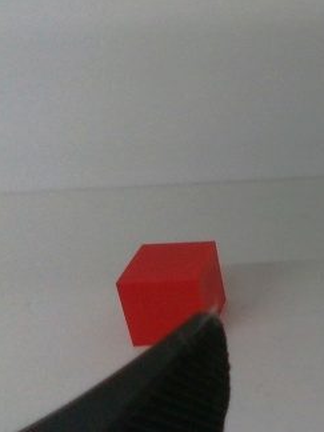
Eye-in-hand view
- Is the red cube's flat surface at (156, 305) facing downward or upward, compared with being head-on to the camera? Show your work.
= Normal (right, down, forward): x=-0.26, y=0.47, z=-0.85
Result: Down.
